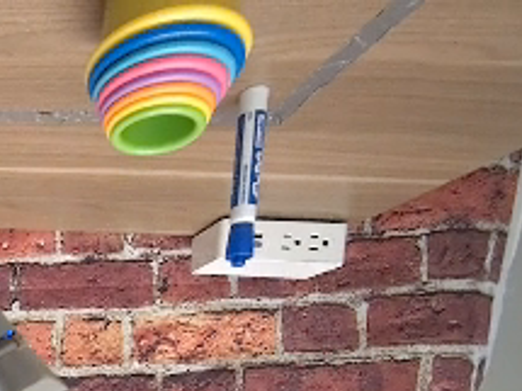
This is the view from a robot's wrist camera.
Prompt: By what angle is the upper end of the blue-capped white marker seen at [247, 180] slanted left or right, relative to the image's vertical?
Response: Right by 6 deg.

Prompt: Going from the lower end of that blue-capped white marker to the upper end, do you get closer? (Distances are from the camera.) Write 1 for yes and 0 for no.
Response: 0

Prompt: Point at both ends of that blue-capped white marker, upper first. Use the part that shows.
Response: [256, 87] and [238, 265]

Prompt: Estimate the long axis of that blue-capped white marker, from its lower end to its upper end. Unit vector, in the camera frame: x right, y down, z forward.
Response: [-0.02, -0.95, 0.33]

